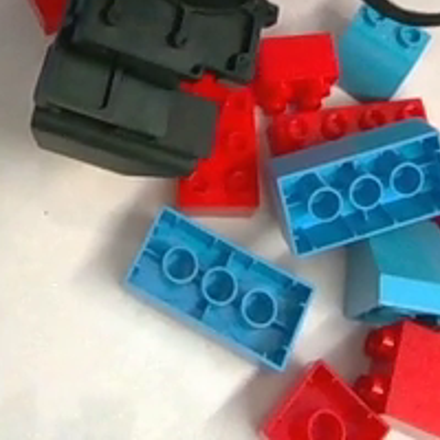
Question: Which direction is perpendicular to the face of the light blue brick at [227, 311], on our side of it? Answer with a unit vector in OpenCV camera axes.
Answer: x=0.11, y=-0.18, z=-0.98

